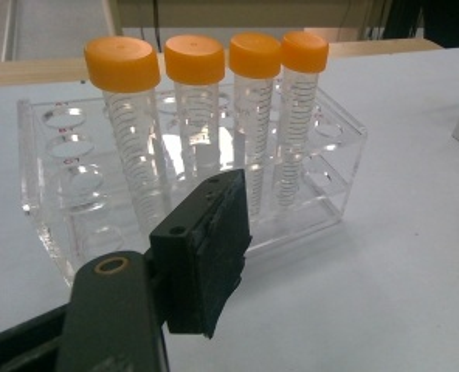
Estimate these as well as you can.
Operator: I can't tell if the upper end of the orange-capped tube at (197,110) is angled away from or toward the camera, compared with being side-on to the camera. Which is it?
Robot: toward
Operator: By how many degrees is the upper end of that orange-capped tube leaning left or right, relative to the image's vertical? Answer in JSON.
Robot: {"direction": "left", "degrees": 4}
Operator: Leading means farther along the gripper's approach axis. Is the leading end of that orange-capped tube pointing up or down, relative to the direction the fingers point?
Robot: down
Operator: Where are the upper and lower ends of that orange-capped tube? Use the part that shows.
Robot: (192,35) and (202,179)
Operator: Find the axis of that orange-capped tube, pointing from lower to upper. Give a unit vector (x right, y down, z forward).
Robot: (0.01, -0.69, -0.72)
